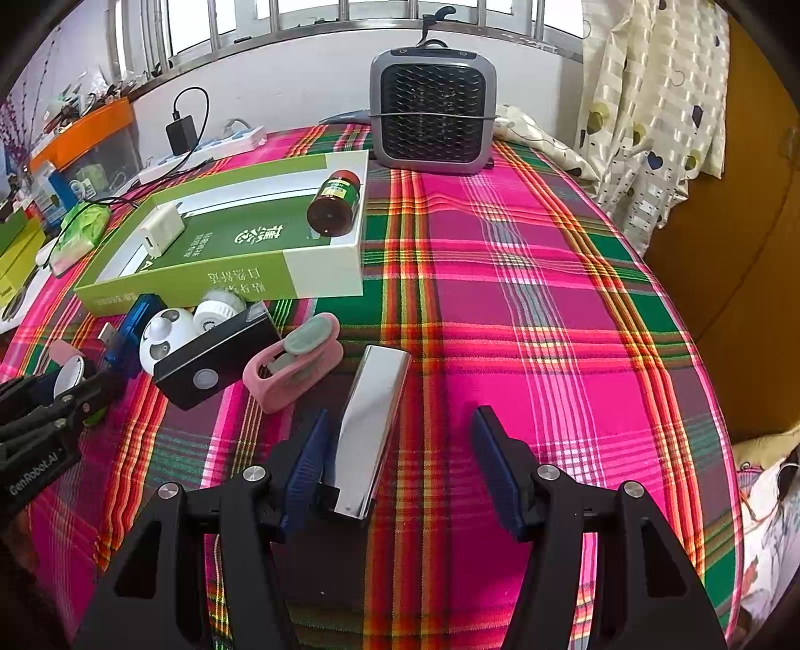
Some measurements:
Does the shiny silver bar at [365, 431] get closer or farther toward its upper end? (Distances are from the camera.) farther
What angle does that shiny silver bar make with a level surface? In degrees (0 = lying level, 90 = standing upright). 2 degrees
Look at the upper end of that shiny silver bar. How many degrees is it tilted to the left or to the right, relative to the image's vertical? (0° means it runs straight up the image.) 16 degrees right
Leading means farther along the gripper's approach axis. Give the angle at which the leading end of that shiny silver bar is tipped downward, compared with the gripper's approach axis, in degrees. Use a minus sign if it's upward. -40
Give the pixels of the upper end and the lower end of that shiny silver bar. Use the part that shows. [389, 346] and [341, 516]
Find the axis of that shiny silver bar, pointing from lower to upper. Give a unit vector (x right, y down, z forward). x=0.22, y=-0.78, z=0.59
